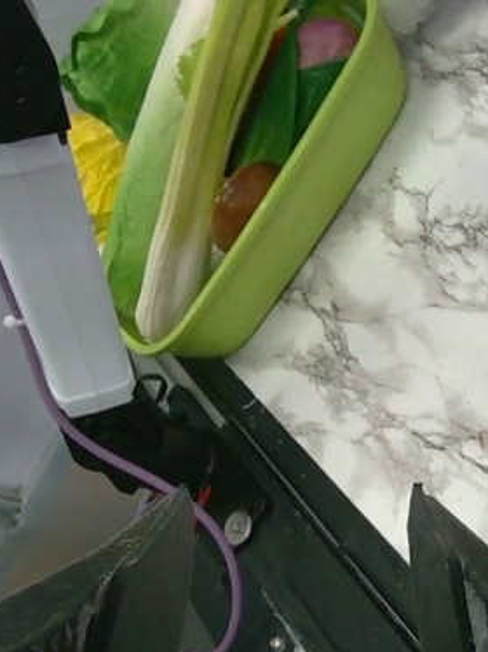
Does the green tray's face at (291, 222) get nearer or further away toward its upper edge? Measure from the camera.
nearer
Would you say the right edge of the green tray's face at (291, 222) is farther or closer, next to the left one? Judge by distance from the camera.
farther
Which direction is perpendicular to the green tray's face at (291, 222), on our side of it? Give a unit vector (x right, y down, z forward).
x=0.60, y=0.54, z=-0.59
